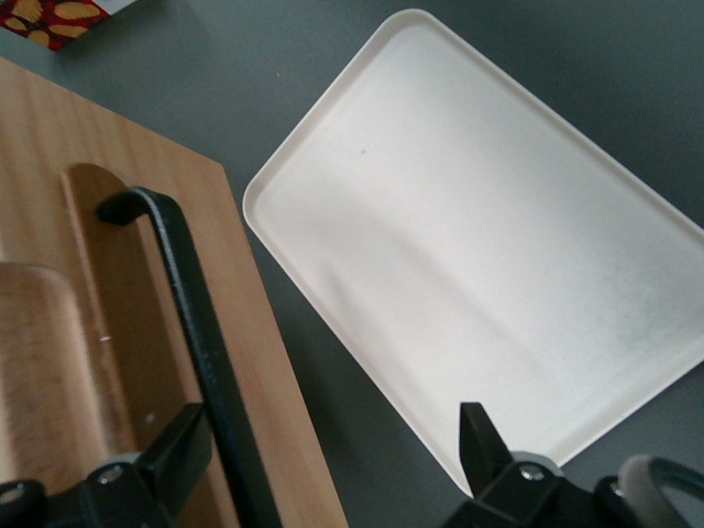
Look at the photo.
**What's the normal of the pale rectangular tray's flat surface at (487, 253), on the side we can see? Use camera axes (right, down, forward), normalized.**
x=-0.38, y=-0.04, z=-0.92

